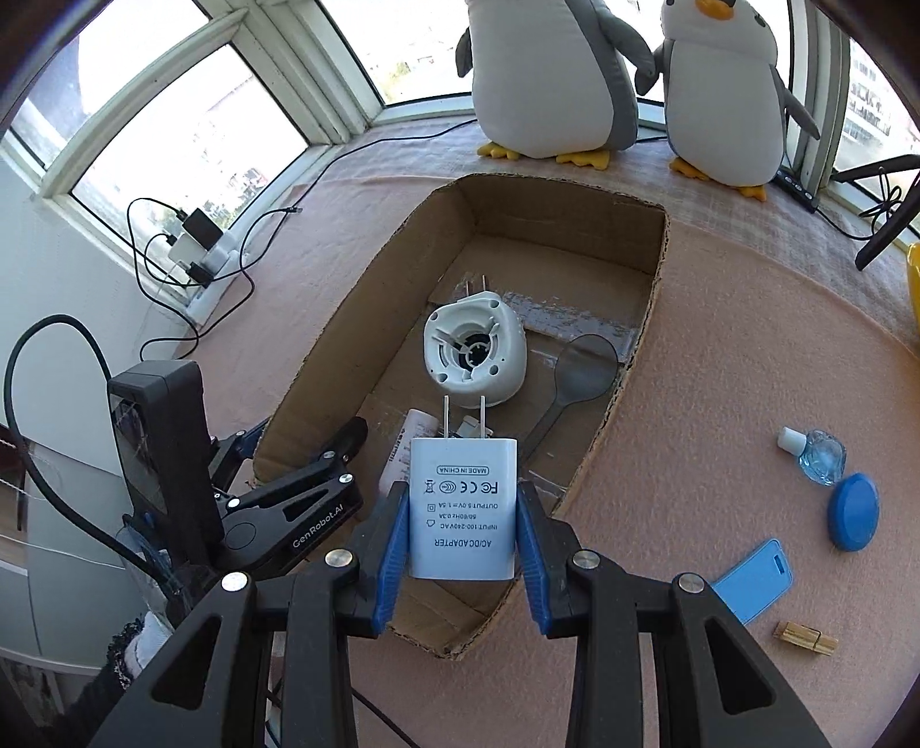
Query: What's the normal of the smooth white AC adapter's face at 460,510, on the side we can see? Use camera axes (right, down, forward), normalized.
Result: x=-0.03, y=-0.31, z=-0.95
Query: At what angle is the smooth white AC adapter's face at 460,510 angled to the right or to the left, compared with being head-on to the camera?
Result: 2° left
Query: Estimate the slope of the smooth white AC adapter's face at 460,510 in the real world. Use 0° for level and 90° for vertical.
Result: 19°
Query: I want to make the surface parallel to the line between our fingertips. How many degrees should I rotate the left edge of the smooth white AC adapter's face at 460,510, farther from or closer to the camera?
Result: turn it 2° closer to the camera
